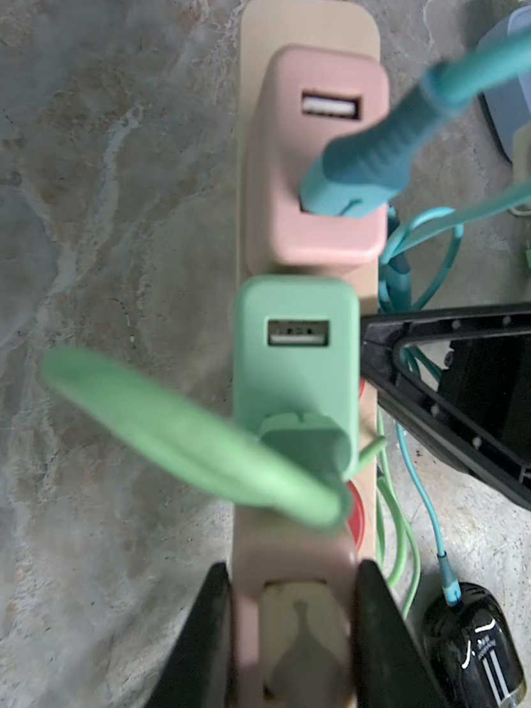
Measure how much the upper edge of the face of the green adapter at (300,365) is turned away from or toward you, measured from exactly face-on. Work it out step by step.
Normal (right, down, forward): x=-0.01, y=0.01, z=-1.00
Result: 2° toward me
